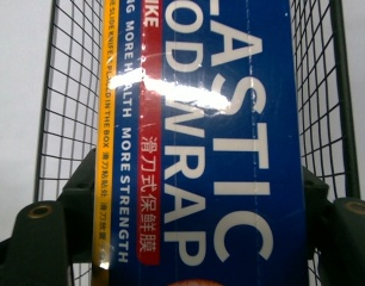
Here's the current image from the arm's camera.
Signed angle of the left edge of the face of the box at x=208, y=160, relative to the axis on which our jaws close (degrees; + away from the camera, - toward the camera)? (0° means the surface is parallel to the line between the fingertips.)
2
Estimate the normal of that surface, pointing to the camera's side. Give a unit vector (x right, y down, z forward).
x=0.05, y=-0.07, z=-1.00
